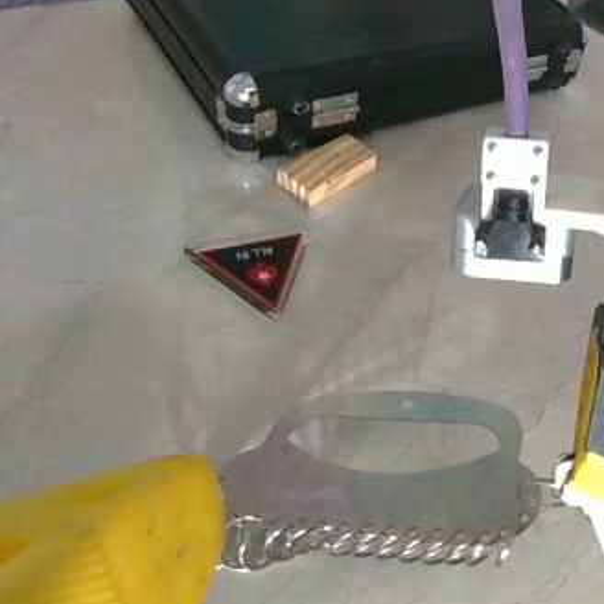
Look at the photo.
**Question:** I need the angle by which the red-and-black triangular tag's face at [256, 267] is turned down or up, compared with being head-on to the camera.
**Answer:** 42 degrees up

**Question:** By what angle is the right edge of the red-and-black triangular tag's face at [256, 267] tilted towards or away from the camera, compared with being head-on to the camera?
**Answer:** 0 degrees

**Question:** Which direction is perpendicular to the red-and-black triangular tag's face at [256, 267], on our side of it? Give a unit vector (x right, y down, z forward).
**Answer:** [0.03, -0.64, -0.77]

